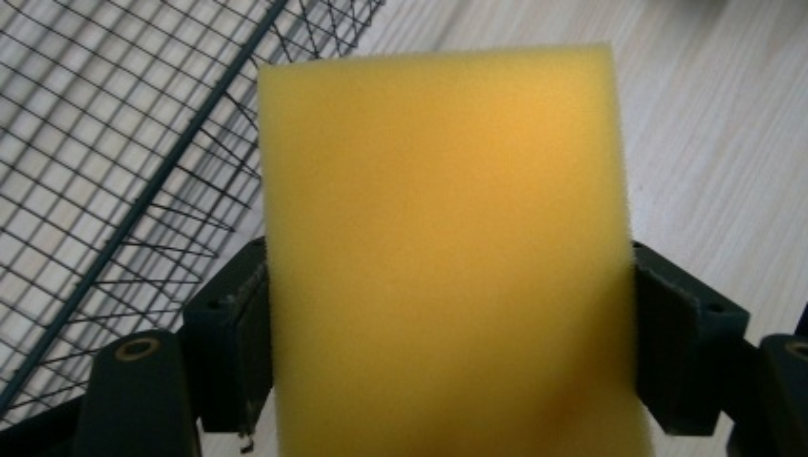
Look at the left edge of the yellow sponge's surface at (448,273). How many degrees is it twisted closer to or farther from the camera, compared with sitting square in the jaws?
Closer by 1°.
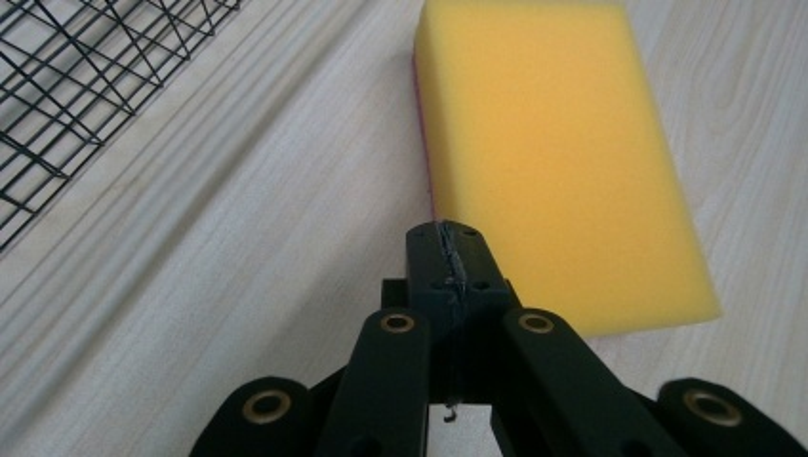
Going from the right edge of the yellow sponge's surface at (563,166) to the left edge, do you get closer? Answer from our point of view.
Yes.
